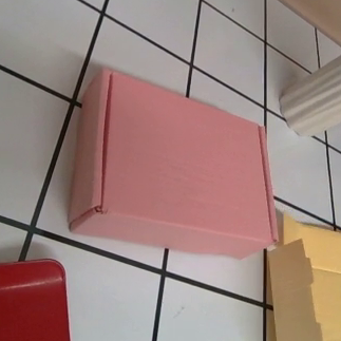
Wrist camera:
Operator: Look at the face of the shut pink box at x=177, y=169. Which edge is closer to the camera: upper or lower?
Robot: The lower edge
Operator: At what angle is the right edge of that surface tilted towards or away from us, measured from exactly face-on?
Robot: Away from us by 37 deg
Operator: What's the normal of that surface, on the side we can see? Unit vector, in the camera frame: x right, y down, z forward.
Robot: x=0.56, y=-0.32, z=-0.77
